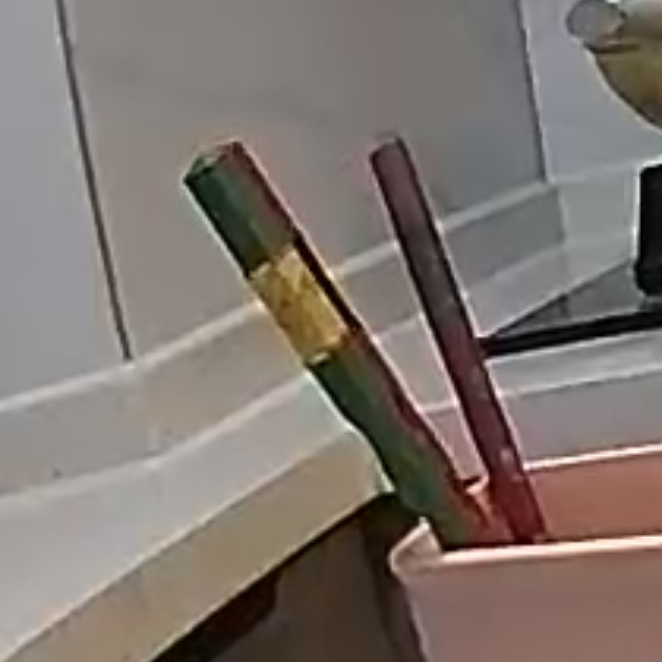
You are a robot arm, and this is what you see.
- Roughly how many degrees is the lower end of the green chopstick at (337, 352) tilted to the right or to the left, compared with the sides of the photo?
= 34 degrees to the right
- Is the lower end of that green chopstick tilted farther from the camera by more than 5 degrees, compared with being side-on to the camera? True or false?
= True
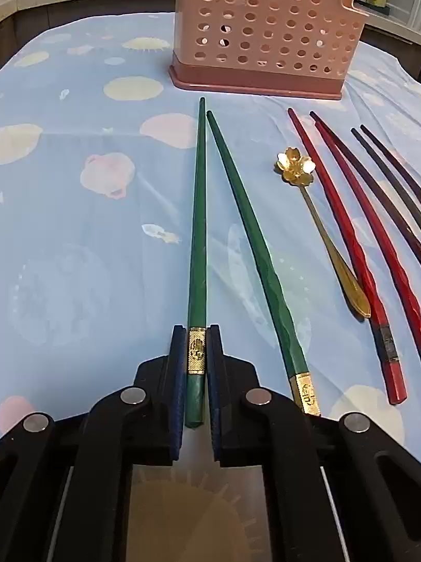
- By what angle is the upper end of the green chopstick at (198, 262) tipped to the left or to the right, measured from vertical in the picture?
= 1 degree to the right
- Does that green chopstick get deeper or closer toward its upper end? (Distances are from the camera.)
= Deeper
